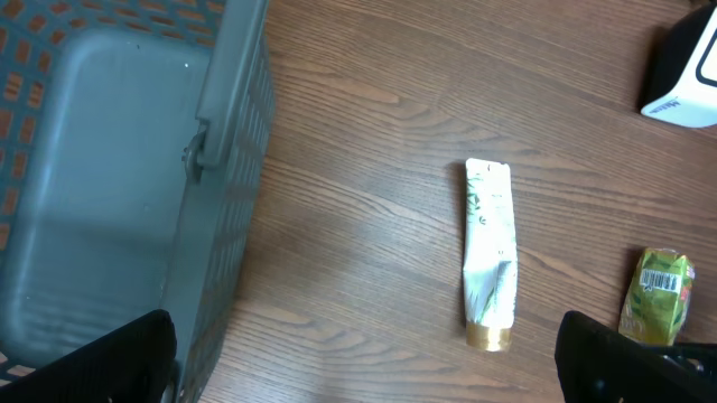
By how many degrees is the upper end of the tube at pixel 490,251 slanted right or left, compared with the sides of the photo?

1° left

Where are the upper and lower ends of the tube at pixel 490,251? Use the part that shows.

488,158 and 491,350

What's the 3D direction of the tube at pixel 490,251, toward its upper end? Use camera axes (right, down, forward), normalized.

x=0.01, y=-1.00, z=0.09

